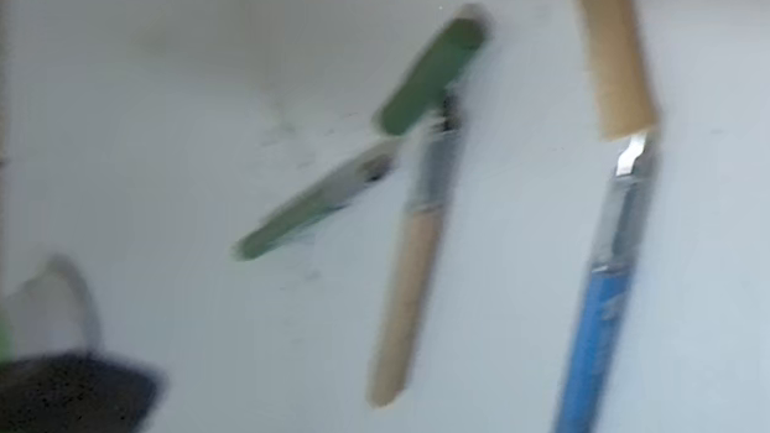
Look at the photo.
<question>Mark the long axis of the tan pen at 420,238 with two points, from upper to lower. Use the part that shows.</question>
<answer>454,92 and 381,405</answer>
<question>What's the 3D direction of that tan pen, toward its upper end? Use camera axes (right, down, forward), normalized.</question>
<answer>x=0.07, y=-0.82, z=-0.56</answer>
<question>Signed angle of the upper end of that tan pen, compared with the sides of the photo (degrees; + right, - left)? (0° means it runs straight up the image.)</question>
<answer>13</answer>
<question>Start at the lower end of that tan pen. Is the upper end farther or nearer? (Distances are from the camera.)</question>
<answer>Nearer.</answer>
